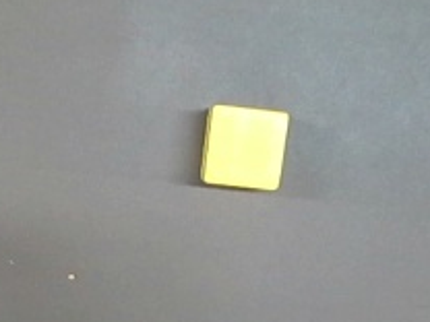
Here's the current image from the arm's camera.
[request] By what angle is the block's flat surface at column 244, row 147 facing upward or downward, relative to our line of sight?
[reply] Down by 2 degrees.
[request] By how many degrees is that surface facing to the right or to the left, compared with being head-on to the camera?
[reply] Right by 3 degrees.
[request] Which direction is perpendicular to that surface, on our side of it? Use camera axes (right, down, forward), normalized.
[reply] [0.02, 0.06, -1.00]
